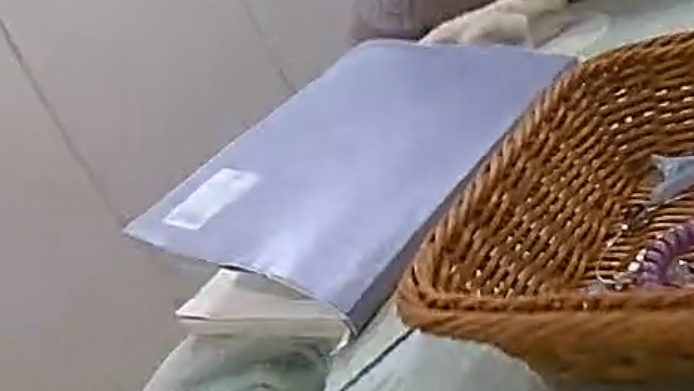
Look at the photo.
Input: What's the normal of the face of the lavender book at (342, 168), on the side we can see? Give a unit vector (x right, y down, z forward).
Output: [-0.26, -0.81, -0.52]
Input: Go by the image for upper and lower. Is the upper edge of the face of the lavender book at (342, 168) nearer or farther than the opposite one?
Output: Farther.
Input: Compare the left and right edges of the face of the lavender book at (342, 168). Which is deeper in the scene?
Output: Left.
